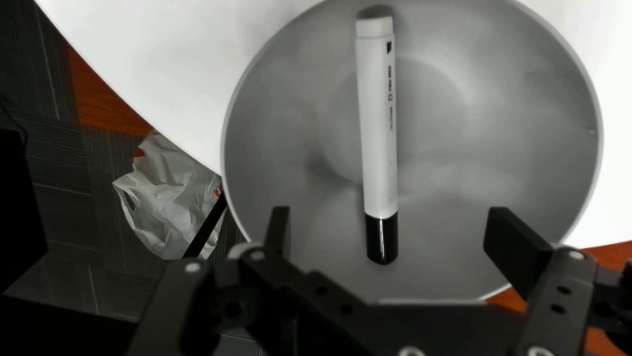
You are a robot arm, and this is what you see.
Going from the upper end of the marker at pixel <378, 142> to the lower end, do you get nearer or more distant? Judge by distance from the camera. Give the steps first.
Ends: lower <382, 264>; upper <374, 13>
Axis, upper to lower (right, down, forward): [0.11, 0.90, 0.42]
Result: More distant.
